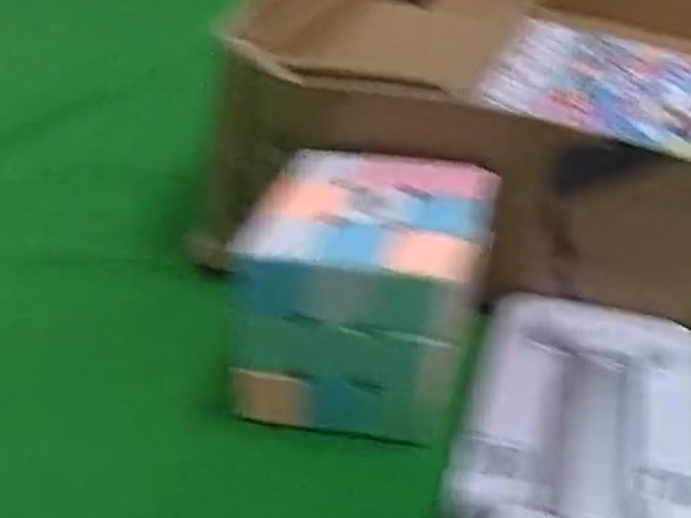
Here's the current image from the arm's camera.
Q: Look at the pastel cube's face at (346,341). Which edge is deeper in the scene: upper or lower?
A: the lower edge
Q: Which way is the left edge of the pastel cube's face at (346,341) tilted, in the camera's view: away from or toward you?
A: away
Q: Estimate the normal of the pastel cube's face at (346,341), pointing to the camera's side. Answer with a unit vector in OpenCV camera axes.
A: (-0.26, 0.42, -0.87)
